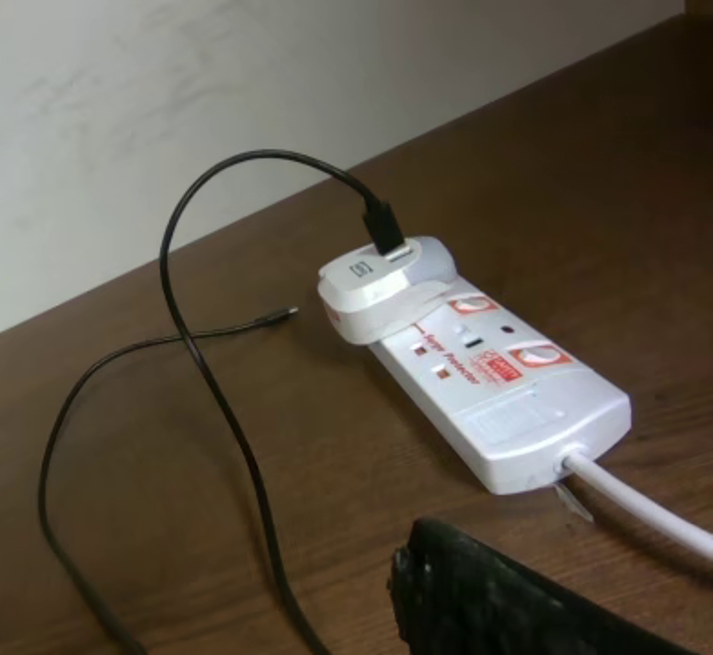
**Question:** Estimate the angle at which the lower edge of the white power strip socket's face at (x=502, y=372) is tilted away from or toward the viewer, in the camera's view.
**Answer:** Toward the viewer by 46 deg.

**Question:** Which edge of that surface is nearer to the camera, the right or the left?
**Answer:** The right edge.

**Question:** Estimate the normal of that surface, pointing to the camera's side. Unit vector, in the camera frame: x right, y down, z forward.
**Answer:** (-0.24, -0.76, -0.60)

